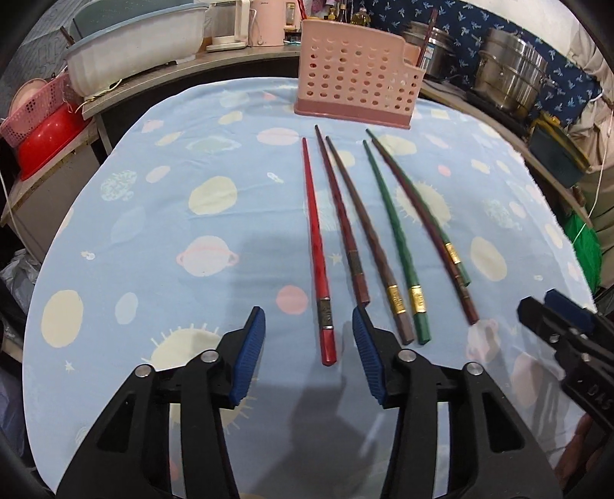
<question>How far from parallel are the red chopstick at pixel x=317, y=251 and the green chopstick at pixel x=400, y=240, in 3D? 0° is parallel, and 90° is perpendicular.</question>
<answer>3 degrees</answer>
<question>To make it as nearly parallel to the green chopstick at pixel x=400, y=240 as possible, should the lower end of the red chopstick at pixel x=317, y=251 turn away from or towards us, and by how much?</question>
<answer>0 degrees</answer>
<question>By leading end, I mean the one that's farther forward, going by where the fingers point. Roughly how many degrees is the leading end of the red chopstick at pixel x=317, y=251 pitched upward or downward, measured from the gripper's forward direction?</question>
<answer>38 degrees upward</answer>
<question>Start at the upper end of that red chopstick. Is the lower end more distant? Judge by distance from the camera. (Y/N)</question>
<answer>N</answer>
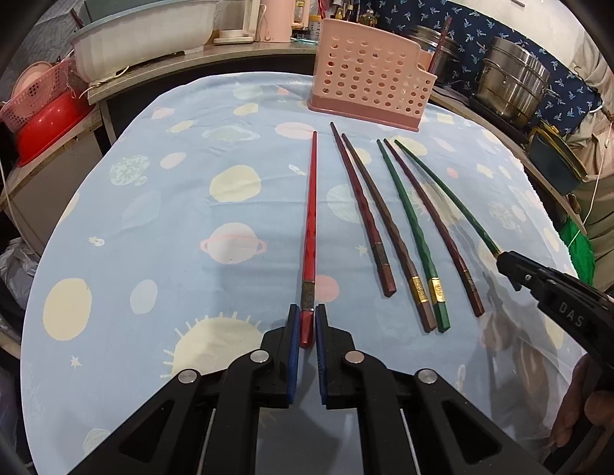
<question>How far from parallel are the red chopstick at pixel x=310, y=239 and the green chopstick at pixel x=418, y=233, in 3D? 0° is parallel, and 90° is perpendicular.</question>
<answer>3 degrees</answer>
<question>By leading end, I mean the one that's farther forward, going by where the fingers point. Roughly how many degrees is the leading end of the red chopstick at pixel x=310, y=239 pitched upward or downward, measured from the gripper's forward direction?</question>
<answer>38 degrees upward</answer>
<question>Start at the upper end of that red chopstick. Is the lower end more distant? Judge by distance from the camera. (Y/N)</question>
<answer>N</answer>
